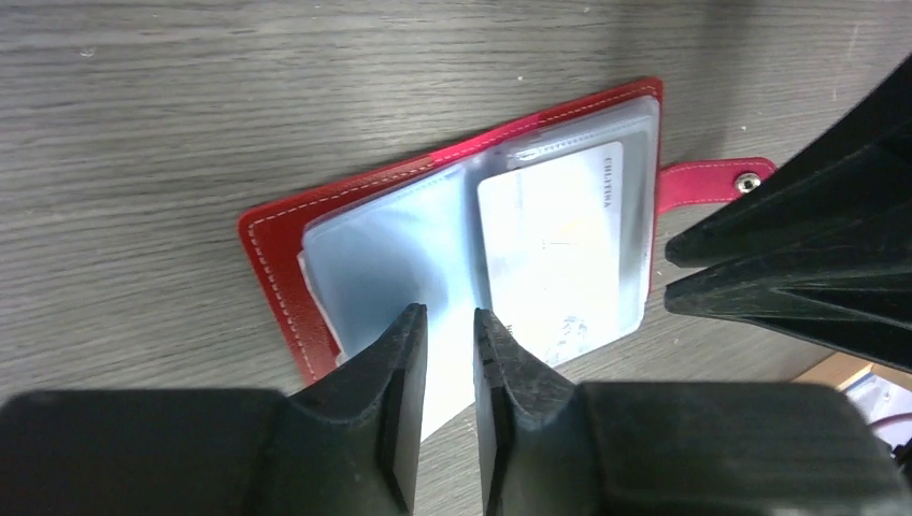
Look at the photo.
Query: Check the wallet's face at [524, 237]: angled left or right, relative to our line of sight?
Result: Right
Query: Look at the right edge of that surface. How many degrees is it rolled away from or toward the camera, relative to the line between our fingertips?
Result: 24 degrees away
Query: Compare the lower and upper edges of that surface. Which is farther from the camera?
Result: Lower
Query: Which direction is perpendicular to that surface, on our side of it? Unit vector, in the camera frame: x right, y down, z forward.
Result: x=0.41, y=0.37, z=-0.84
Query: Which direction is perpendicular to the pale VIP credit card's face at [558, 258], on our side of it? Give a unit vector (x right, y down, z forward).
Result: x=0.43, y=0.37, z=-0.82
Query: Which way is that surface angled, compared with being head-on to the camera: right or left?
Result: Right
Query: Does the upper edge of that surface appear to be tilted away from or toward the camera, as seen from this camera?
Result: Toward
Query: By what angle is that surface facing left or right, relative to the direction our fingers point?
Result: 28 degrees right
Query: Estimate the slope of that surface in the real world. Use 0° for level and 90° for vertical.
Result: 4 degrees
